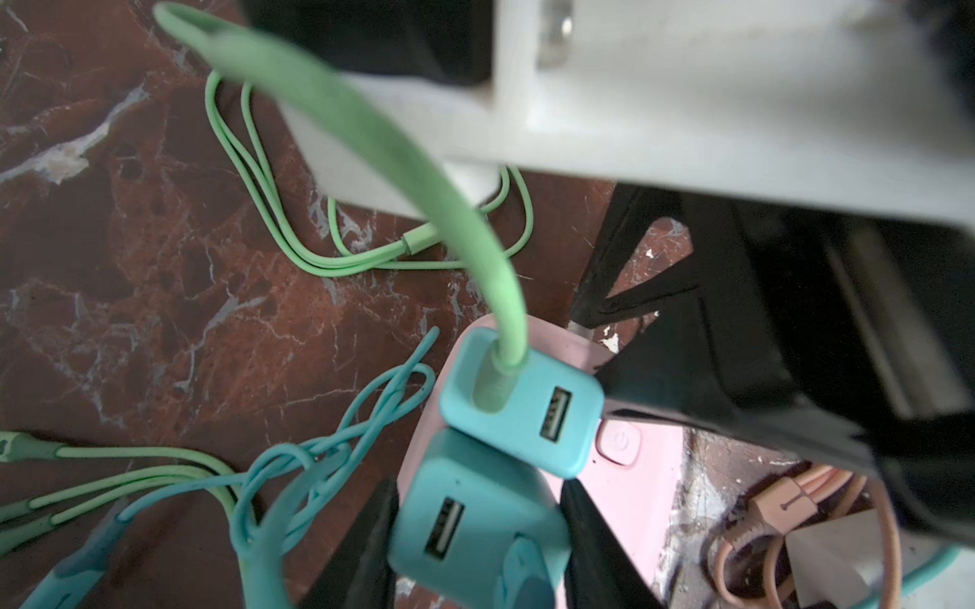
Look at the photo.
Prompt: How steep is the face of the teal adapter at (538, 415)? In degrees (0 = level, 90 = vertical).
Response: 4 deg

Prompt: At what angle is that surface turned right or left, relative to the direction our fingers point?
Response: 0 deg

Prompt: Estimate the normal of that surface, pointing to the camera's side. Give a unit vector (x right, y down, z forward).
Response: (0.02, -0.27, -0.96)

